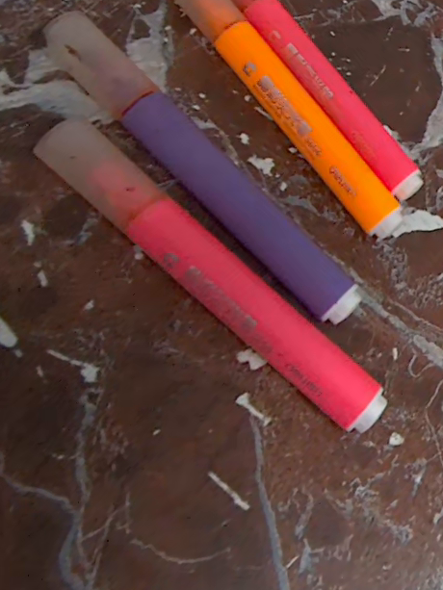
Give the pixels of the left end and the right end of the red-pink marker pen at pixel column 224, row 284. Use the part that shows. column 50, row 130 and column 377, row 419
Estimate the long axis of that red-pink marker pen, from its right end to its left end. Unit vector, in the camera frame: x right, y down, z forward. (-0.71, -0.70, 0.09)
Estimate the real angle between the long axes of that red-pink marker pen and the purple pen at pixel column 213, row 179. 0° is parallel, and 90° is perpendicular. 3°
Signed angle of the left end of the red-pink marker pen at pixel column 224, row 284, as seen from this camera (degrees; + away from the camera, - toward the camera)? 6
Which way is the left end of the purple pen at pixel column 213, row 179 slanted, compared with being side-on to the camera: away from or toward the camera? Away
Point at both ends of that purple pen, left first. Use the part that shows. column 53, row 20 and column 350, row 315
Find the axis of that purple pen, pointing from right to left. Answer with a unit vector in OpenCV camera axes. (-0.68, -0.72, 0.11)
